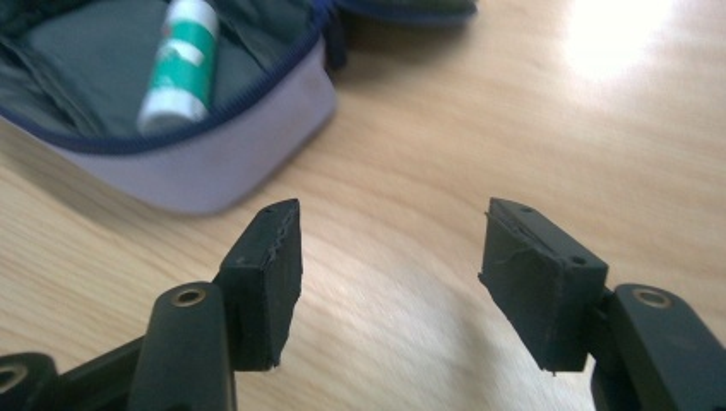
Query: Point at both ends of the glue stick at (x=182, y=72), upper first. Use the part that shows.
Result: (x=203, y=1) and (x=162, y=140)
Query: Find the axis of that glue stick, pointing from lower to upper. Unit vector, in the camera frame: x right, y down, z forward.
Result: [-0.11, -0.81, 0.58]
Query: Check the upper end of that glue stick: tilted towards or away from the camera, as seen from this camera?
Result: away
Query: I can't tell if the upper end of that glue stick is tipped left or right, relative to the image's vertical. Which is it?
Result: right
